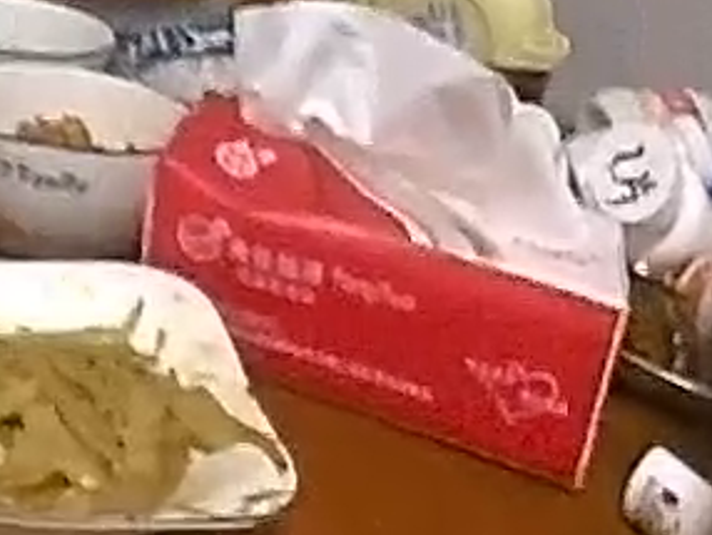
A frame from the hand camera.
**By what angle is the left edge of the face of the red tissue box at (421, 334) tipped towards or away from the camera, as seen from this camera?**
8° away.

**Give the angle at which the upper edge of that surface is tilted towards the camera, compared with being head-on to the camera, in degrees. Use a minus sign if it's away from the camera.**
22

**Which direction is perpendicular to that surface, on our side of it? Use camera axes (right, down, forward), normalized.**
x=-0.16, y=0.35, z=-0.92

